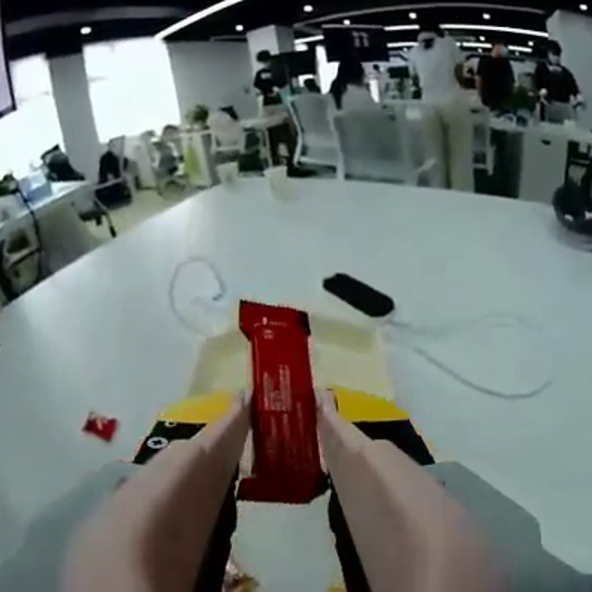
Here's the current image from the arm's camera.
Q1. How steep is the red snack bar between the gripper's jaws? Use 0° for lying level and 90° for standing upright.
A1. 13°

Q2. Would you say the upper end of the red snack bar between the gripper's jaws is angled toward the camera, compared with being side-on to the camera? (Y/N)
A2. N

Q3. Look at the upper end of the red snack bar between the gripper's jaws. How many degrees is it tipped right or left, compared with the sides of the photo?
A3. Left by 3°

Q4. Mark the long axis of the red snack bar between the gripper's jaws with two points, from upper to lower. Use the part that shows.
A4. x=278, y=299 and x=288, y=504

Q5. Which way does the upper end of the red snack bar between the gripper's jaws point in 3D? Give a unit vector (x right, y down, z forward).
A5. [-0.07, -0.76, 0.65]

